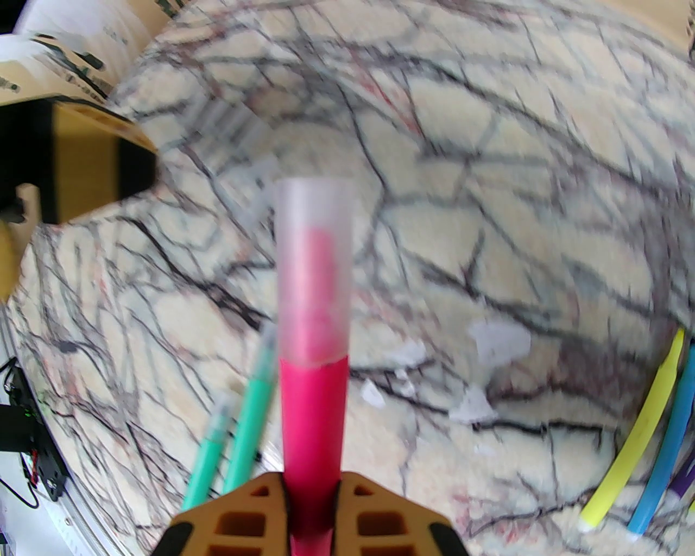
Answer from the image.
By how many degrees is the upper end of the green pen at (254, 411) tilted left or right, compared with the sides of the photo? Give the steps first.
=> Ends: upper (277, 324); lower (232, 496)
Result: Right by 15°.
